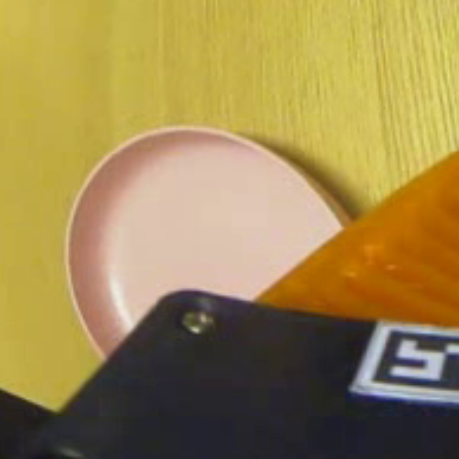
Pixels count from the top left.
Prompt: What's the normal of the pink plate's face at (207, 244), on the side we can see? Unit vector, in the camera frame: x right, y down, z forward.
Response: x=-0.65, y=0.01, z=-0.76

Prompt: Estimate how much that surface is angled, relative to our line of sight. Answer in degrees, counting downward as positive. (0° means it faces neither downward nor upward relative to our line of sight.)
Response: 2

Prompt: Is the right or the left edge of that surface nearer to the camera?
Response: right

